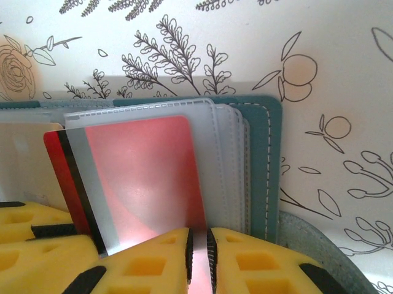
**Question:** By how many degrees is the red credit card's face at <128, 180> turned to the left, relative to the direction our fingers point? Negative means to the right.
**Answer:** 10

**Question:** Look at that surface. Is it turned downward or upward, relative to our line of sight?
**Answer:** Downward.

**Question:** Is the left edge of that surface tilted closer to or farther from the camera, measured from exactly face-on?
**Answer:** Farther from the camera.

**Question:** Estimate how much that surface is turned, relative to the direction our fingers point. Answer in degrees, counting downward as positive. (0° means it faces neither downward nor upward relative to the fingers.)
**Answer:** -4

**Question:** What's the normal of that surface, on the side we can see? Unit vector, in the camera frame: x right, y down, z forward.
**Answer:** x=-0.18, y=0.36, z=-0.92

